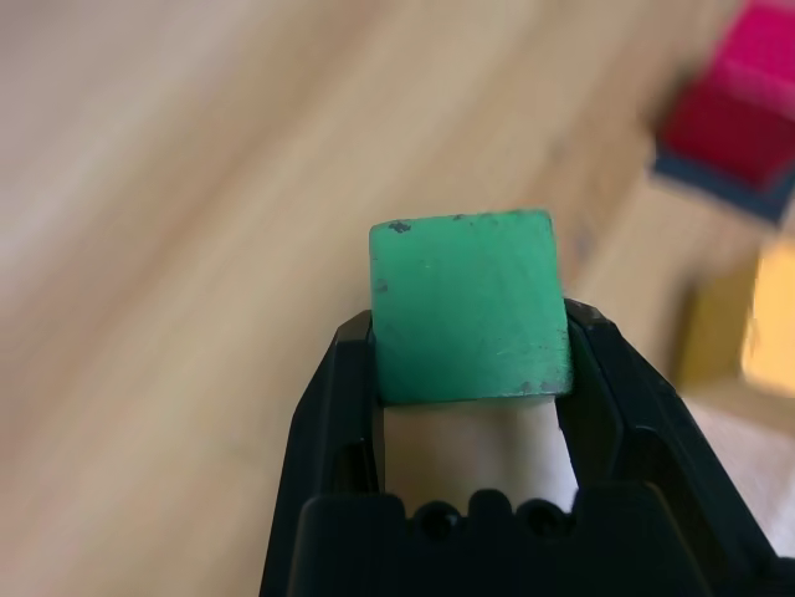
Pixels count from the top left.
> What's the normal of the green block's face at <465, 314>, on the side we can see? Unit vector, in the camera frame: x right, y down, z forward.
[-0.09, -0.26, -0.96]
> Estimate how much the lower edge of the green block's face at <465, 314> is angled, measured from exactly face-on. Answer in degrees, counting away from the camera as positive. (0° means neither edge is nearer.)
-13
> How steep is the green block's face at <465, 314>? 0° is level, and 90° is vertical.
7 degrees.
